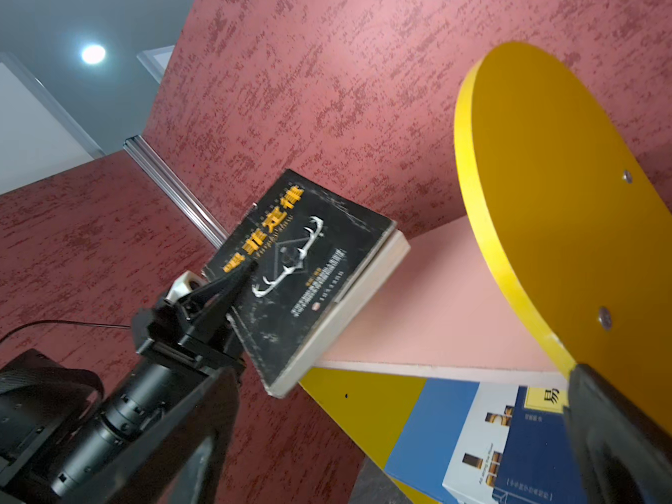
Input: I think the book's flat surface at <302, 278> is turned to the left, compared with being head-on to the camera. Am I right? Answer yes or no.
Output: Yes.
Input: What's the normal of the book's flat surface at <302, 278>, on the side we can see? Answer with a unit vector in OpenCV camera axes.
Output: x=-0.60, y=-0.52, z=-0.61
